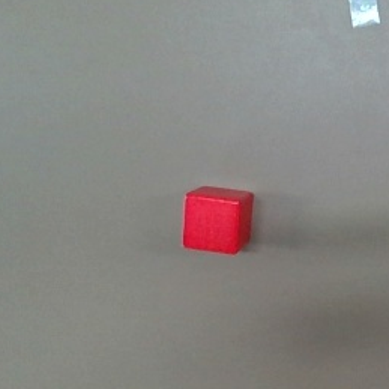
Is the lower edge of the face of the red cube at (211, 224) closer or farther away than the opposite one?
Farther away
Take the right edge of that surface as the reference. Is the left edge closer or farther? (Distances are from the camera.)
Farther
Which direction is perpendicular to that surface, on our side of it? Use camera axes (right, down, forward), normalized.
[-0.32, 0.15, -0.93]
